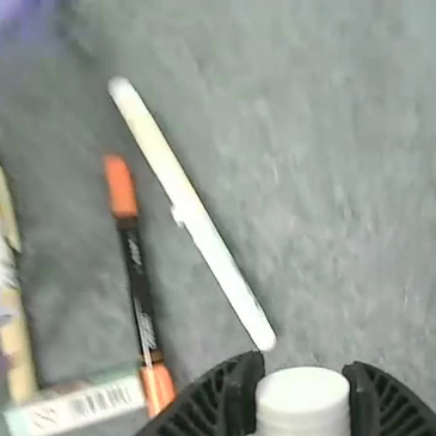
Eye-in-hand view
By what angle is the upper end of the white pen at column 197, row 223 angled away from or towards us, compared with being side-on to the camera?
away by 5°
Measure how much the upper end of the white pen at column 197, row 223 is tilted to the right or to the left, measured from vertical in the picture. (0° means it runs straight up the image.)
left by 29°
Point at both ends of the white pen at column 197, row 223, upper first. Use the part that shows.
column 116, row 77 and column 269, row 351
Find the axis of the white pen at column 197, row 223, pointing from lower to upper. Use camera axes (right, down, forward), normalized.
(-0.47, -0.88, 0.08)
